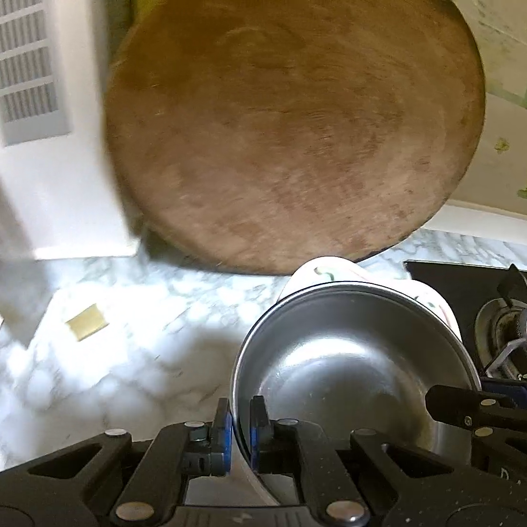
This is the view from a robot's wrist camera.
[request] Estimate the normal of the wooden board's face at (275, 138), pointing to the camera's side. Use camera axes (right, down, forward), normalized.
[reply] (0.17, 0.71, -0.69)
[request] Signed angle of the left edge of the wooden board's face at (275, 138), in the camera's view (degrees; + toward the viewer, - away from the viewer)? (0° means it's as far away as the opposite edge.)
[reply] 13
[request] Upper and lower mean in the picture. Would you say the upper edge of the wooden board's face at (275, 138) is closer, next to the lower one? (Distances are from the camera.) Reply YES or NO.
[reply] YES
